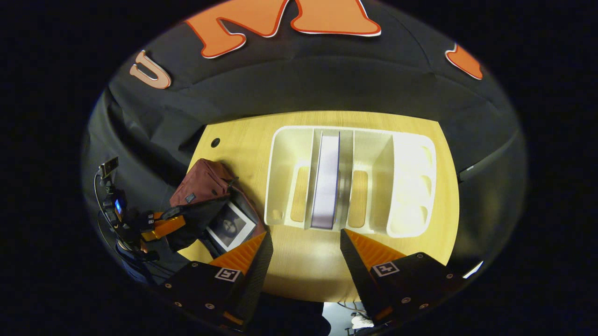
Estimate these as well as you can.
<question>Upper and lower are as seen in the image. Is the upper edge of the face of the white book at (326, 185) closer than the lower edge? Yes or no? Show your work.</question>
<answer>Normal (right, down, forward): (-0.16, -0.40, -0.90)
Result: no</answer>
